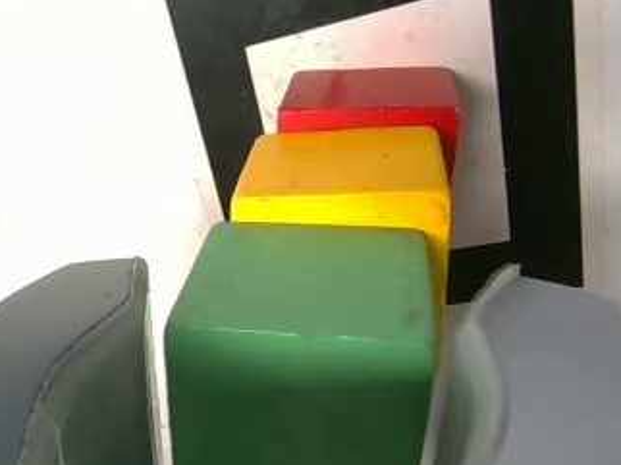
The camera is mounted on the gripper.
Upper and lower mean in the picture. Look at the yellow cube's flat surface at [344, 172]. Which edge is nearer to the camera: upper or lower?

Lower.

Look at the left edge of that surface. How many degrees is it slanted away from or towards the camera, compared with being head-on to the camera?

2° away.

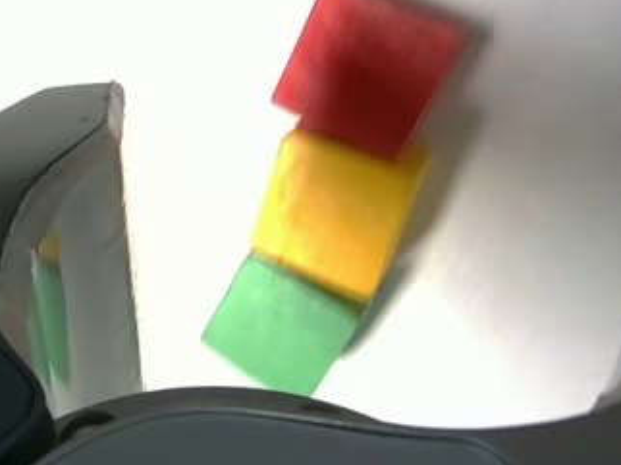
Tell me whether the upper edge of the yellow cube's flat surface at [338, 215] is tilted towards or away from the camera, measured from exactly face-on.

Towards.

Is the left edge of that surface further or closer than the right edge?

Further.

